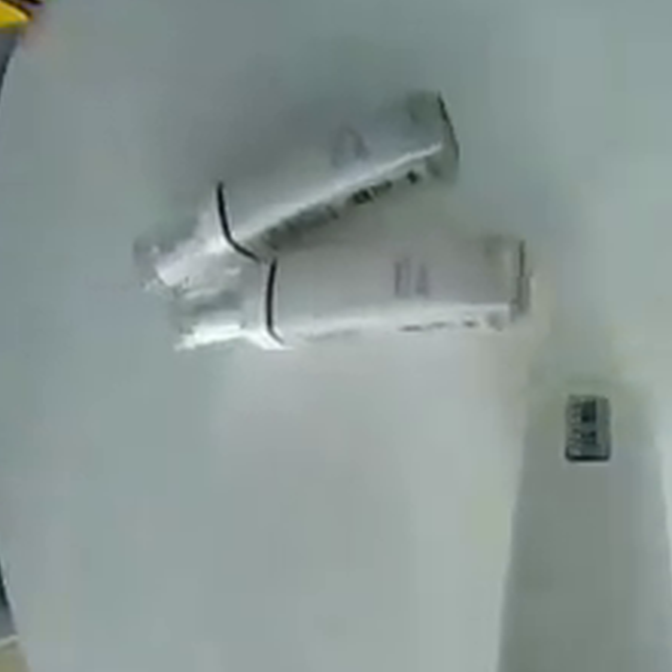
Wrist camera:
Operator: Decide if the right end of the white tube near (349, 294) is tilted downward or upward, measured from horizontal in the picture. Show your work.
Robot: Ends: right (526, 276); left (175, 327)
Result: Up
